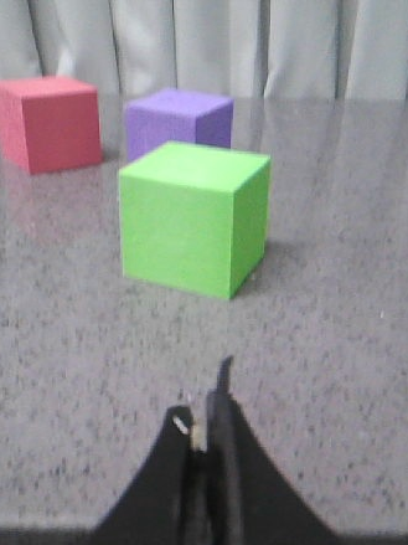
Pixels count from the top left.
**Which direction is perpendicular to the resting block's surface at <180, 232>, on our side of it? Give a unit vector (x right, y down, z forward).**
x=-0.39, y=0.43, z=-0.81

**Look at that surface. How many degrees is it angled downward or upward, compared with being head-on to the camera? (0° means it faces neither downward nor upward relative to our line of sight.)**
25 degrees down

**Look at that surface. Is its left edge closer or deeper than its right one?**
deeper

